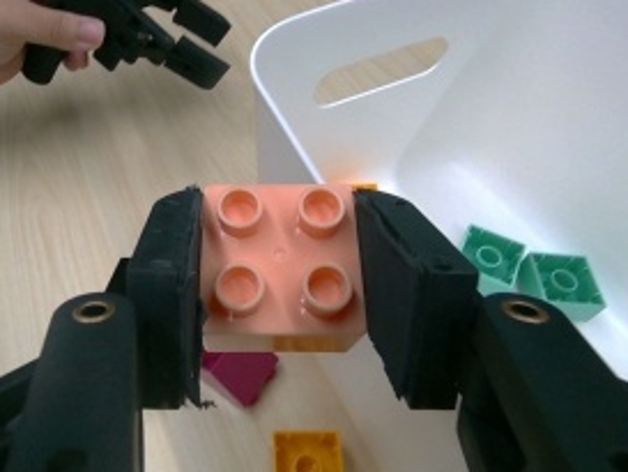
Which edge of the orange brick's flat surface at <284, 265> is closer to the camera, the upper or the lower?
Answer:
the lower edge
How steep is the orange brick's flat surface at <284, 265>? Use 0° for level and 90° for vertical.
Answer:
12 deg
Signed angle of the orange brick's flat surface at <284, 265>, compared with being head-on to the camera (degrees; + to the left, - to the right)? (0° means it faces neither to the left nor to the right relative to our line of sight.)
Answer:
-4
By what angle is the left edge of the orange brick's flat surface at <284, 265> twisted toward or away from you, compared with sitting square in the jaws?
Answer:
away from me by 2 deg
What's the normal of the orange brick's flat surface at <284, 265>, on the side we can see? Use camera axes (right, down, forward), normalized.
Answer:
x=0.13, y=-0.36, z=-0.93
